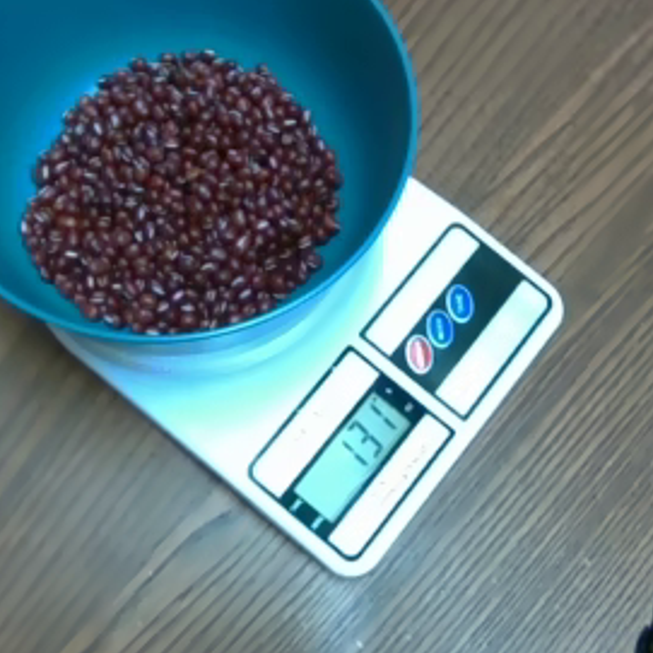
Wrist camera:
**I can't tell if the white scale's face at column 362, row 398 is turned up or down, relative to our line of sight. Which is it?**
Up

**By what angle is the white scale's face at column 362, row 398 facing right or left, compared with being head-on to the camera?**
Right by 11 degrees

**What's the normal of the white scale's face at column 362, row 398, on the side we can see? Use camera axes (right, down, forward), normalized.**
(0.15, -0.27, -0.95)

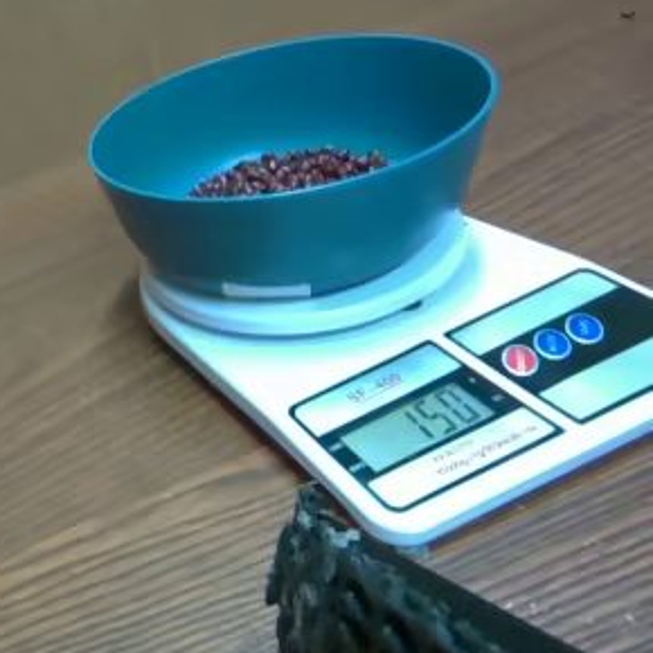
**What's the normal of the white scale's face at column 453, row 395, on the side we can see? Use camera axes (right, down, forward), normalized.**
(0.01, -0.73, -0.68)

